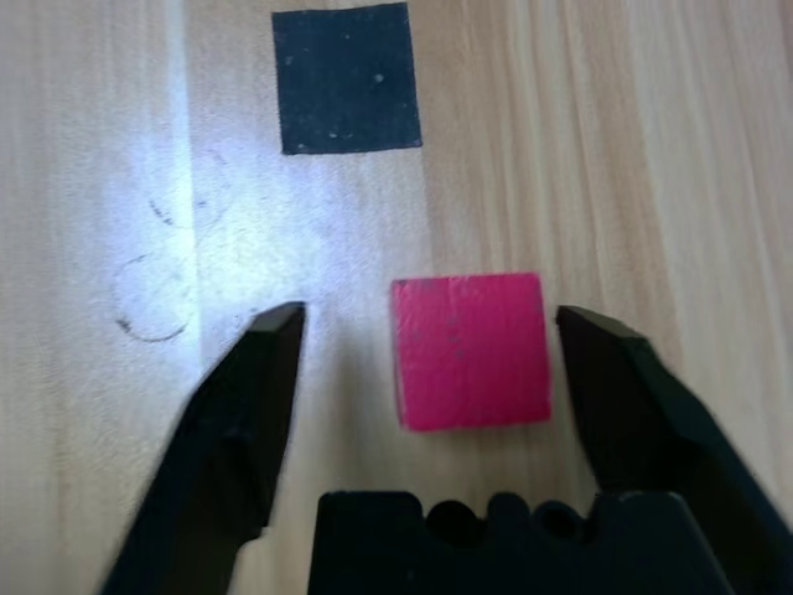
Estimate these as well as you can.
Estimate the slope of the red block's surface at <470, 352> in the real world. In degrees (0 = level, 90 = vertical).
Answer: 0 deg
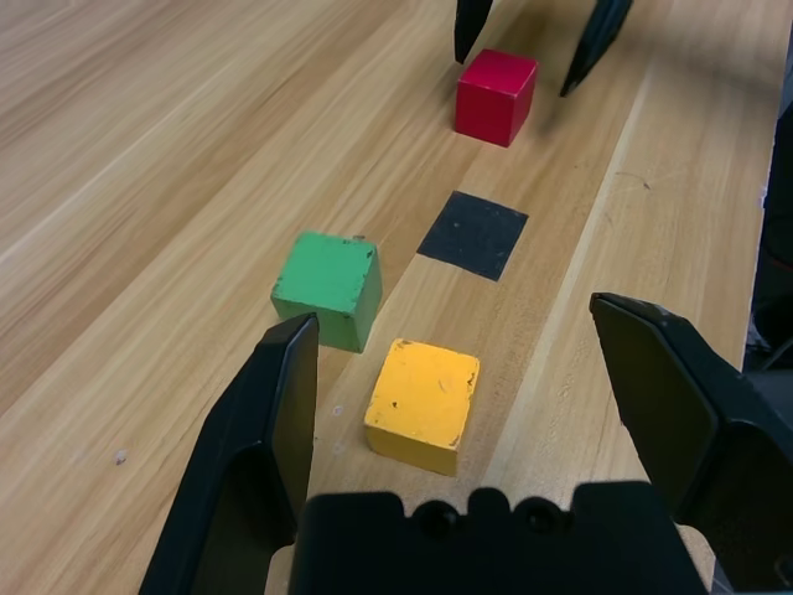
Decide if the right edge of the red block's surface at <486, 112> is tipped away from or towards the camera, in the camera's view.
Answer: towards the camera
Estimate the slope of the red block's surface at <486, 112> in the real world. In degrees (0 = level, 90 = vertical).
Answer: 88 deg
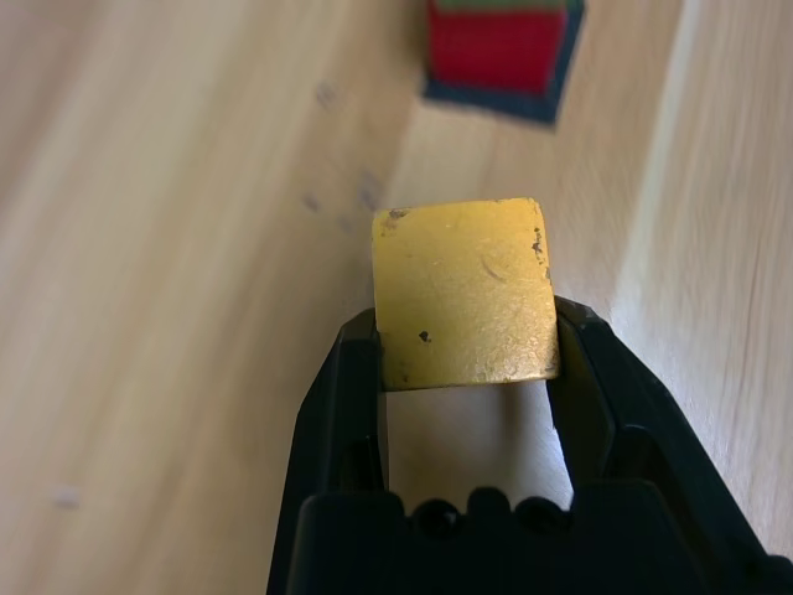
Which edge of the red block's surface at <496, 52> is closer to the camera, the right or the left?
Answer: the right edge
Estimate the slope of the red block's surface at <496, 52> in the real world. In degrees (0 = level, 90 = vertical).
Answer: 85 deg
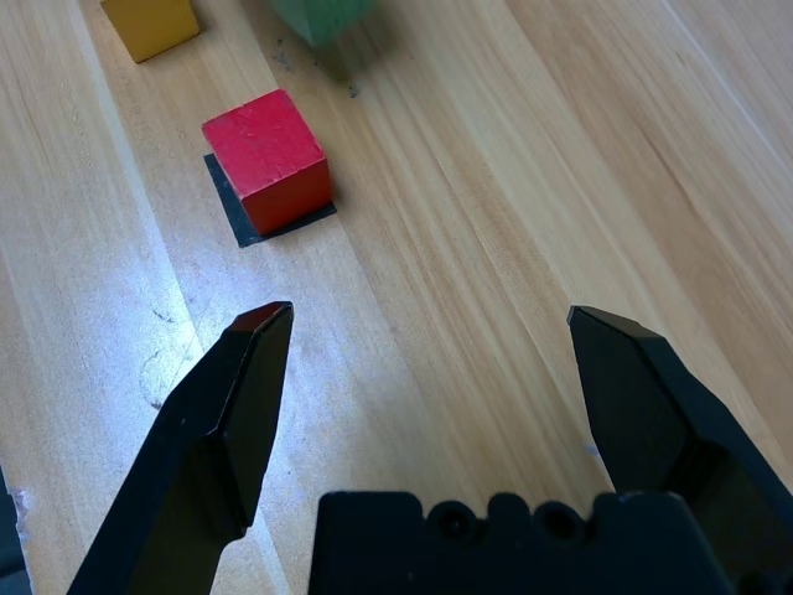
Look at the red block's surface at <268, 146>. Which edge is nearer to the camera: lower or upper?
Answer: the lower edge
